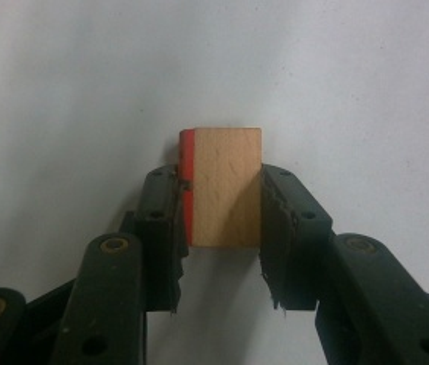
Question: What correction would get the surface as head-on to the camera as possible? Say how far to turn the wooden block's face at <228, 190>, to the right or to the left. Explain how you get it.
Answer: Normal (right, down, forward): [0.10, -0.08, -0.99]
Result: Turn it to the left by 8°.

